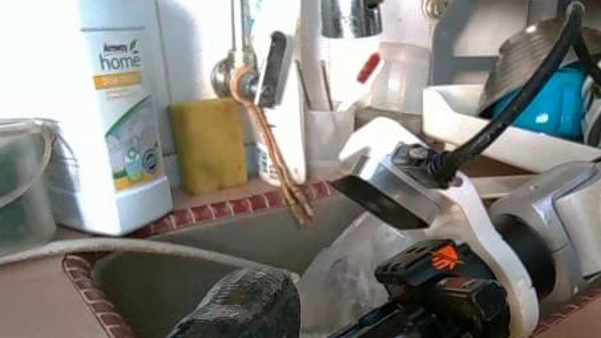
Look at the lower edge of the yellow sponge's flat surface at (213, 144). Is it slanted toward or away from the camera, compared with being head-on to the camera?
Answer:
Away
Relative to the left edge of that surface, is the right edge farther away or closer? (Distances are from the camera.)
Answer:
Farther away
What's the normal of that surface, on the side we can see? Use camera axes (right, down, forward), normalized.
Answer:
x=0.53, y=0.17, z=-0.83
